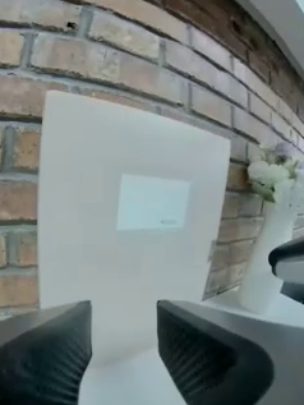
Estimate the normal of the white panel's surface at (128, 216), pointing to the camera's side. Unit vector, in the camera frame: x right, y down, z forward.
[0.55, 0.18, -0.81]
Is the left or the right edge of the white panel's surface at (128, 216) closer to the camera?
left
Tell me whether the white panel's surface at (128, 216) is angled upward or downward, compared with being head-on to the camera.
down
